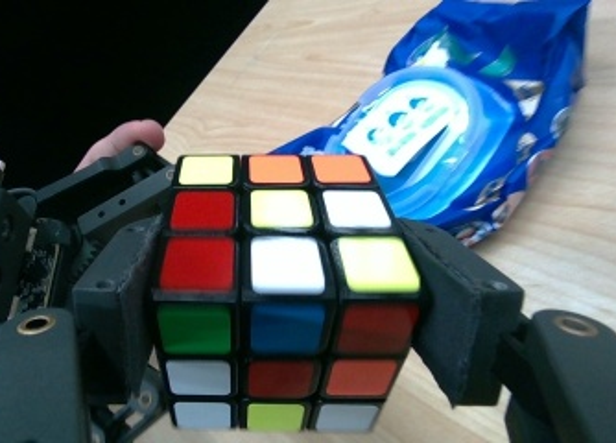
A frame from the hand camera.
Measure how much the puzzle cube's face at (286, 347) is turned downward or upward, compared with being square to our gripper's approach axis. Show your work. Normal (right, down, forward): (0.15, 0.55, -0.82)
Fingers: (-0.15, -0.29, 0.94)
Result: 16° down
